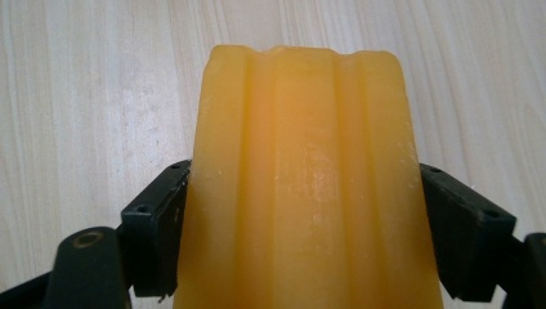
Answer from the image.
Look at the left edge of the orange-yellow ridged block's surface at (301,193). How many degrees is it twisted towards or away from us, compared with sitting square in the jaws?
0 degrees

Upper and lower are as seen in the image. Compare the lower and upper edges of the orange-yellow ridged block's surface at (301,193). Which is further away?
the upper edge

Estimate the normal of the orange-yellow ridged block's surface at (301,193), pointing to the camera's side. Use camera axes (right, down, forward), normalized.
(0.01, -0.28, -0.96)

